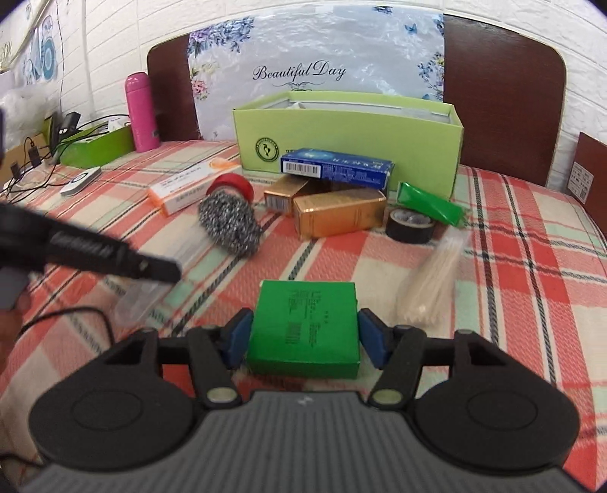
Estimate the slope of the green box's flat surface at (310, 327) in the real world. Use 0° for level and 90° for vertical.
4 deg.

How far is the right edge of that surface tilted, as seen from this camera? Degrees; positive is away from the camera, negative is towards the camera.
-2

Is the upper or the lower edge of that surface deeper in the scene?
Upper.

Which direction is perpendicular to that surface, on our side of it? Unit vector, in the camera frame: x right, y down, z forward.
[-0.05, -0.73, -0.68]

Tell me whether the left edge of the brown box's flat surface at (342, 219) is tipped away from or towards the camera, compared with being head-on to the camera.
Towards.

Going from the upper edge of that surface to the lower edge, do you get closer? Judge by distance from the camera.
Nope.

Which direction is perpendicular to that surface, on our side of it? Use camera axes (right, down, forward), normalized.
[0.26, 0.54, -0.80]

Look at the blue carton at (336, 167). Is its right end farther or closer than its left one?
Closer.

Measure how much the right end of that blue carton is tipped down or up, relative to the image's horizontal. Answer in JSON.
{"direction": "down", "degrees": 9}

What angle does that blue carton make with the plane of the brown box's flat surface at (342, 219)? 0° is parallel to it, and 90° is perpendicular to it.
40 deg.

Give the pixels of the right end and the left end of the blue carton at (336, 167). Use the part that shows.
(391, 177) and (280, 159)

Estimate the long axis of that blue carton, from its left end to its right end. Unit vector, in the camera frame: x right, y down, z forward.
[0.91, 0.24, -0.35]

